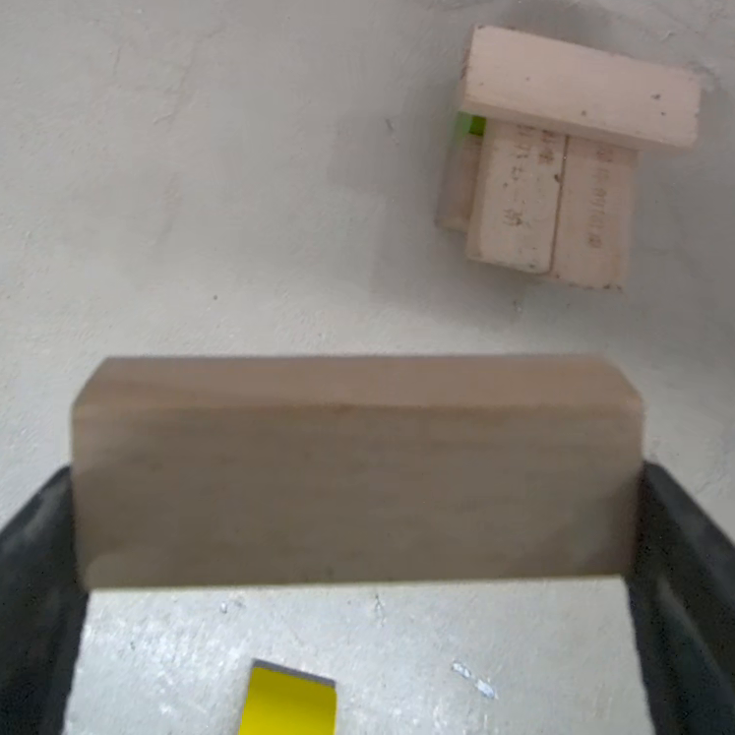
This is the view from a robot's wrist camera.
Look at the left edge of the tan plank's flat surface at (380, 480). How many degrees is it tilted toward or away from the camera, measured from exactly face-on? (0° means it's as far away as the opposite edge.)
toward by 5 deg
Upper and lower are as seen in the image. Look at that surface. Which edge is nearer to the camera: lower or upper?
upper
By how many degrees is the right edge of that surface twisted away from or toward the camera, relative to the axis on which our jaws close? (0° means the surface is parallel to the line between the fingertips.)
away by 2 deg
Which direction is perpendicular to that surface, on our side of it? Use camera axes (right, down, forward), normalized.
(0.05, 0.40, -0.91)
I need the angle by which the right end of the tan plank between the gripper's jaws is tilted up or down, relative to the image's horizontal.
up by 1 deg
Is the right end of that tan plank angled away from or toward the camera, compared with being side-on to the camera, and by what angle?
away by 3 deg
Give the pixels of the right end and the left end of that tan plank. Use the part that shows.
(653, 472) and (63, 477)
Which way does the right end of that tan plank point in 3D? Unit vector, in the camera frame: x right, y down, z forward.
(1.00, -0.01, 0.05)
